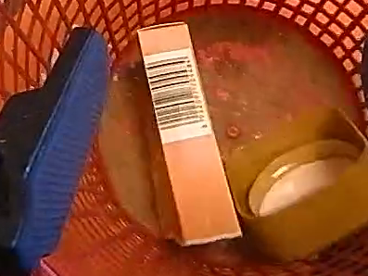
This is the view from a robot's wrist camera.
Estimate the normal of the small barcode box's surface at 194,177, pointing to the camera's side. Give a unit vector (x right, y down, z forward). (0.01, -0.25, -0.97)
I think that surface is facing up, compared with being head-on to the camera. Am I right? yes
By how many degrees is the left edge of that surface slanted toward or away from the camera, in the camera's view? toward by 2 degrees
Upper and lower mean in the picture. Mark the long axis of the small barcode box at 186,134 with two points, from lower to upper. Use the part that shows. 210,242 and 164,24
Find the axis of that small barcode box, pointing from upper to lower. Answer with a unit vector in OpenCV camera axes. (0.19, 0.96, -0.20)
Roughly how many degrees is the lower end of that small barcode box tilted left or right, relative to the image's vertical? right by 12 degrees
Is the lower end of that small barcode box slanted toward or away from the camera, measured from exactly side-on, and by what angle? toward by 12 degrees
